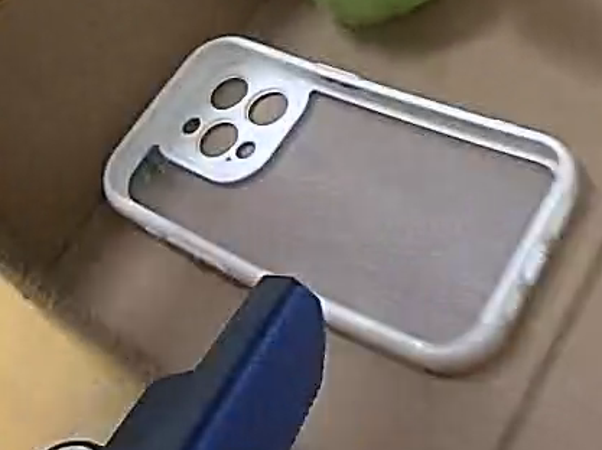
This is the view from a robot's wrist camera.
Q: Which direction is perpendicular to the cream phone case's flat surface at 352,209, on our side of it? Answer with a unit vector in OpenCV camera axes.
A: x=-0.38, y=-0.51, z=-0.77
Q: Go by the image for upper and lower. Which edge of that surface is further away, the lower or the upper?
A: Upper
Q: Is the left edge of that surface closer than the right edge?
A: No
